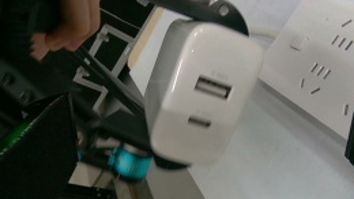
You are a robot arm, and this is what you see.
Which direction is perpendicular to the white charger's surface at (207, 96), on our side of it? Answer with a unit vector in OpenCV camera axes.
(0.09, 0.27, -0.96)
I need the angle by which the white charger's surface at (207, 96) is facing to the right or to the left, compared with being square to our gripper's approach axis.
6 degrees right
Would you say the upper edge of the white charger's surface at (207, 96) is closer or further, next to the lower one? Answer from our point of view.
closer
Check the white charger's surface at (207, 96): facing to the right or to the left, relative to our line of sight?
right
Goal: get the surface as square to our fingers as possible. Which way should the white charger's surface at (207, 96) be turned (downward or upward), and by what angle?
turn it 1 degree down
